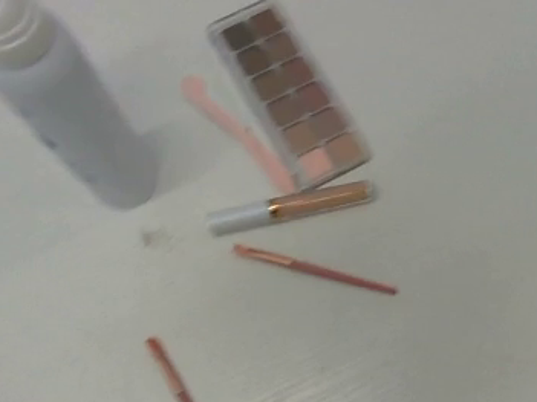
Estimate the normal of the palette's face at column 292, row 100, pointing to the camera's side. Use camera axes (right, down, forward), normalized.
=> (-0.13, -0.42, -0.90)
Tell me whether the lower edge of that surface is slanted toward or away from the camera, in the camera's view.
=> Toward the camera.
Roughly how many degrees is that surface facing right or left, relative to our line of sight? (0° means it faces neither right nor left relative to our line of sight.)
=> 6 deg left.
